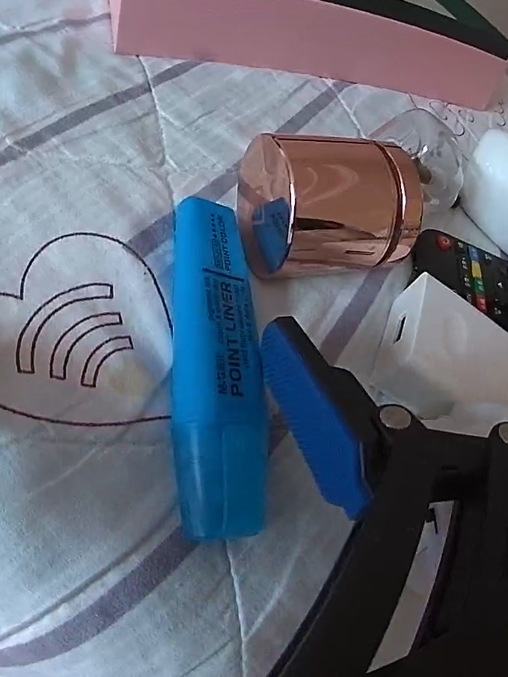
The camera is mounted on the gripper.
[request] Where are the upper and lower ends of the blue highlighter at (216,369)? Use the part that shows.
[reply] (200,195) and (221,541)
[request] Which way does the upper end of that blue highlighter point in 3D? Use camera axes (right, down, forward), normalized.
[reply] x=-0.13, y=-0.90, z=0.42
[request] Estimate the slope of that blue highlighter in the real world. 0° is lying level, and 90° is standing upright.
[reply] 2°
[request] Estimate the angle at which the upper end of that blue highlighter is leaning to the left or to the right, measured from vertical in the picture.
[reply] left by 3°
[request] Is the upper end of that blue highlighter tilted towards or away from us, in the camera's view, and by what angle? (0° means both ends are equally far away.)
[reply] away by 25°
